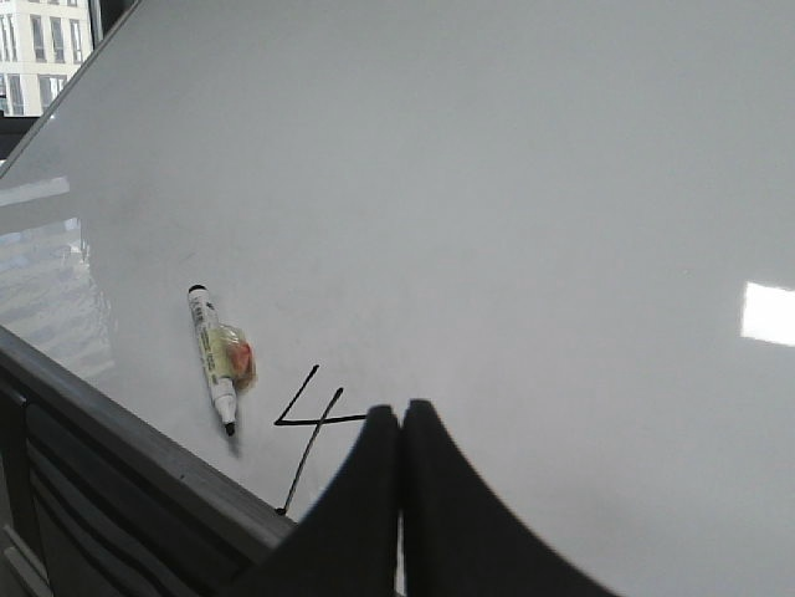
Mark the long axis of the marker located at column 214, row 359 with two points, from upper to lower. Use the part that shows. column 196, row 284 and column 233, row 435
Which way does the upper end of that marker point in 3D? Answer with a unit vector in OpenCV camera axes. [-0.37, -0.71, 0.60]
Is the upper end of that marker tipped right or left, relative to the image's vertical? Left.
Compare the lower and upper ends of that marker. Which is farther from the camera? The upper end.
